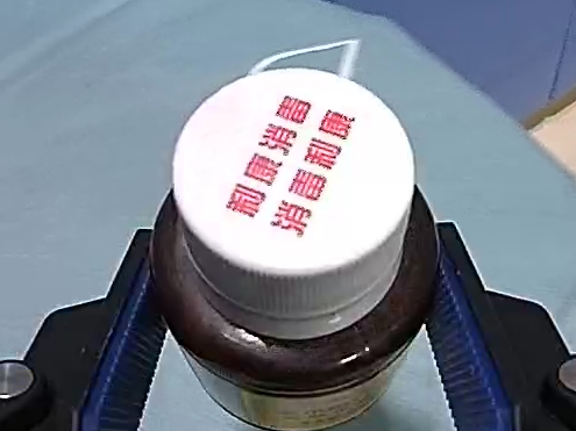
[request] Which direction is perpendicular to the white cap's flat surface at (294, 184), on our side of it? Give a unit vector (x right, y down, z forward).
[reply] x=-0.01, y=-0.37, z=-0.93
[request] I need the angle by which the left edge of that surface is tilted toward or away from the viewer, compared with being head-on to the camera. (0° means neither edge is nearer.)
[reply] 0 degrees
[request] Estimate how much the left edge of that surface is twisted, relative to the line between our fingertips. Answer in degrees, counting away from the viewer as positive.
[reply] 1
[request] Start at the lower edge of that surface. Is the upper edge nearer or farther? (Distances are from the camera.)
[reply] farther
